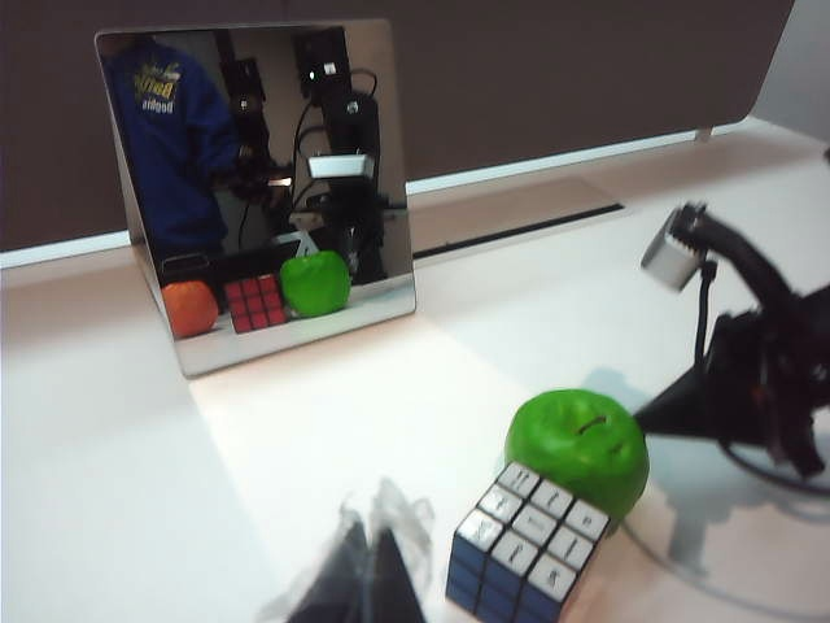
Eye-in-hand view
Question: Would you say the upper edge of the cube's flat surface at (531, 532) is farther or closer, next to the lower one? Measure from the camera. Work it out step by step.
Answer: Normal (right, down, forward): x=0.04, y=-0.81, z=-0.59
Result: farther

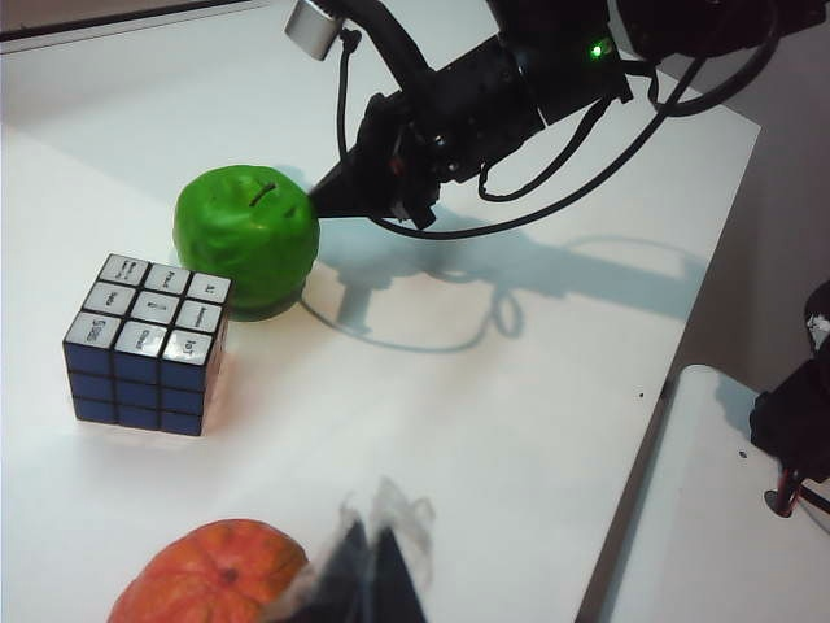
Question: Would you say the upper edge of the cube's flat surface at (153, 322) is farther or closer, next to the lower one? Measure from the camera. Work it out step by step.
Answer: Normal (right, down, forward): x=0.29, y=-0.66, z=-0.69
Result: farther

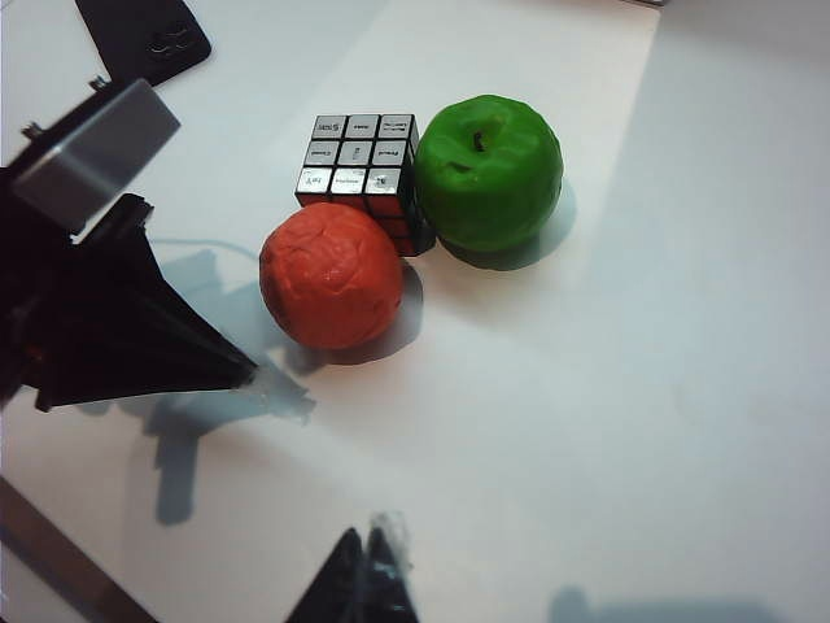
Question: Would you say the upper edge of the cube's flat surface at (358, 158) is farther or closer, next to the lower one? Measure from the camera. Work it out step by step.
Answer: Normal (right, down, forward): x=-0.17, y=-0.46, z=-0.87
Result: farther

